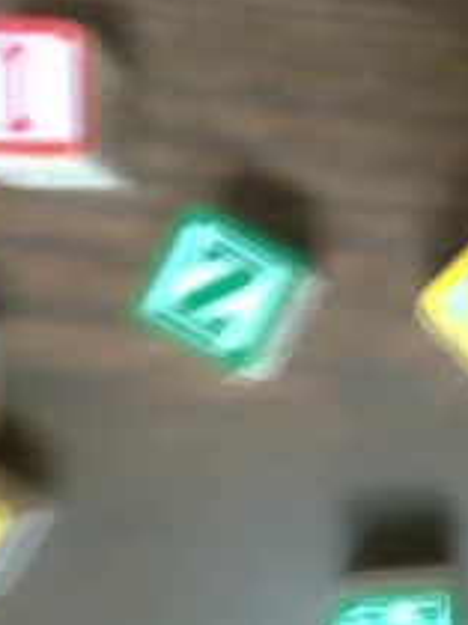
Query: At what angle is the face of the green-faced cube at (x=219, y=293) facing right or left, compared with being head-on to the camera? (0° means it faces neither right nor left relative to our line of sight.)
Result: 14 degrees left
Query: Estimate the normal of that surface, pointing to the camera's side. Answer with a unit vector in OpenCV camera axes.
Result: [-0.23, -0.08, -0.97]
